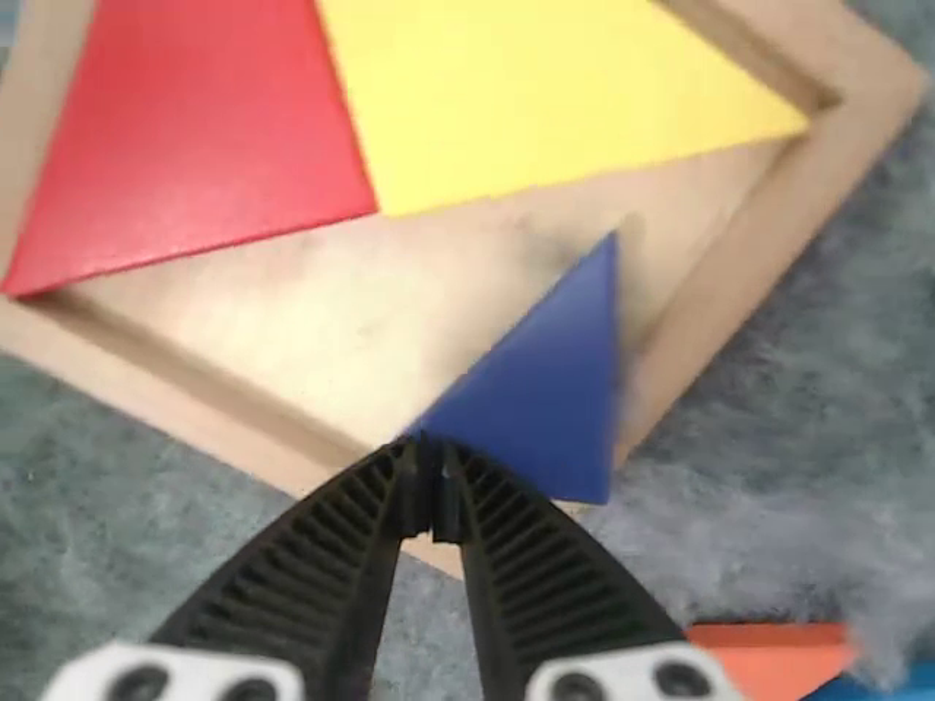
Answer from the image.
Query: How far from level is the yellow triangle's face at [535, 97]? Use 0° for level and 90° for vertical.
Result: 2 deg.
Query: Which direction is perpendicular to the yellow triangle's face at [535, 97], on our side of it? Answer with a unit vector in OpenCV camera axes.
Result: [0.00, 0.41, -0.91]
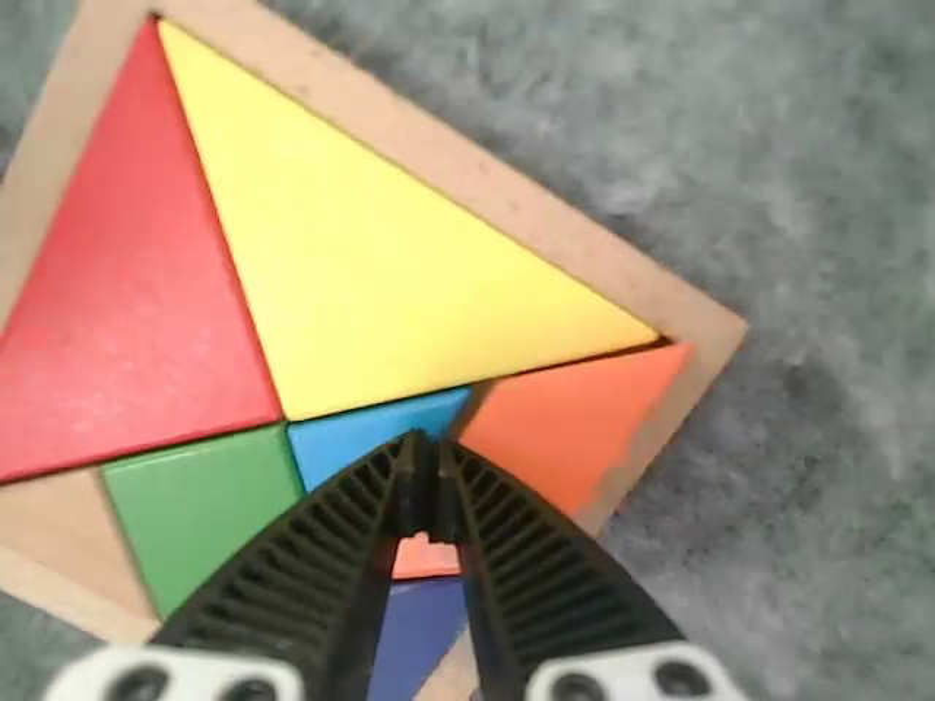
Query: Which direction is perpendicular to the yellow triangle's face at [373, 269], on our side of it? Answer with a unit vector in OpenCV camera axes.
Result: [-0.01, 0.31, -0.95]
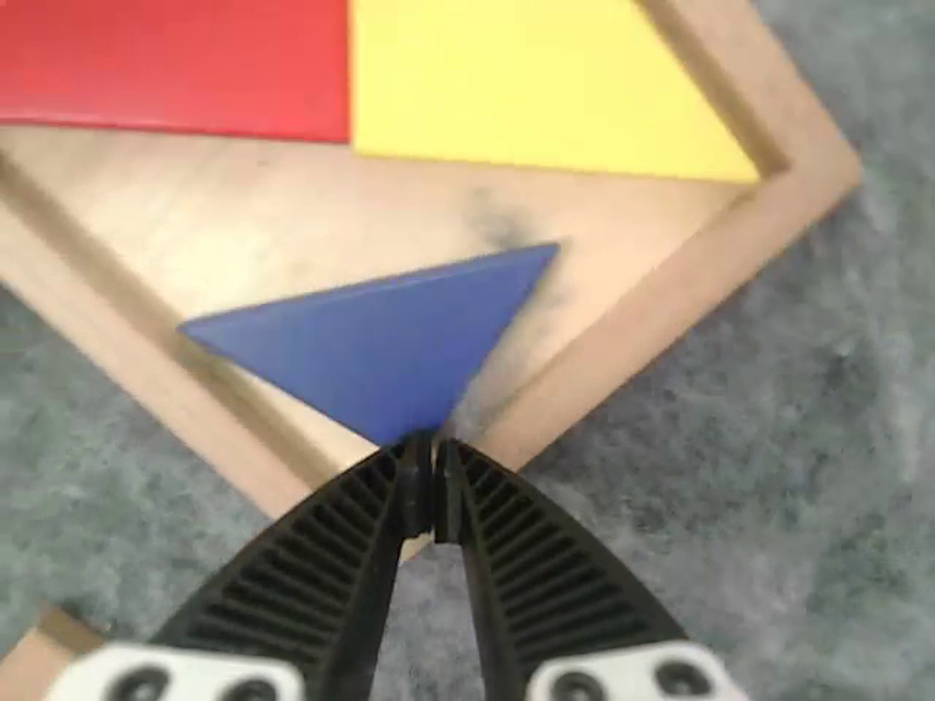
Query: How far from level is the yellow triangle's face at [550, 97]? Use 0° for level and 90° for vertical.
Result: 3 deg.
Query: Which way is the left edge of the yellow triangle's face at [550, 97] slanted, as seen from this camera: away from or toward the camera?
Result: Toward.
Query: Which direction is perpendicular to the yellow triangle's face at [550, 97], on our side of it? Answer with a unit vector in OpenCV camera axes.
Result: [0.09, 0.29, -0.95]
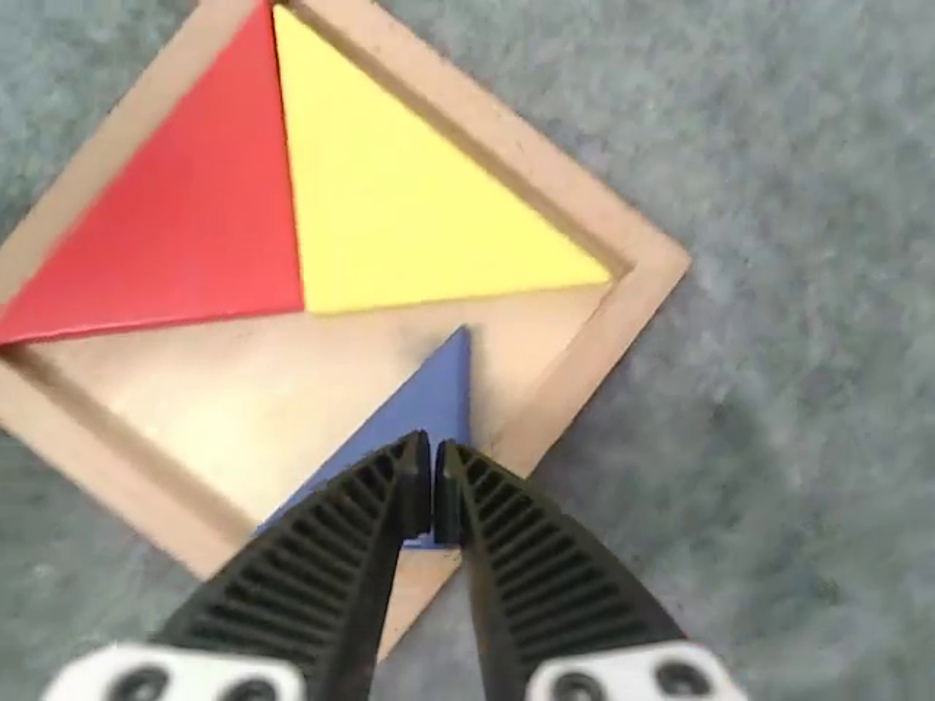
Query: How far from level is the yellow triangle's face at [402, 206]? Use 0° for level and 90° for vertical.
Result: 1 deg.
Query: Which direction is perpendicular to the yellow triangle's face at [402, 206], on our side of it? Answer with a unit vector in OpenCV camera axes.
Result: [0.06, -0.01, -1.00]
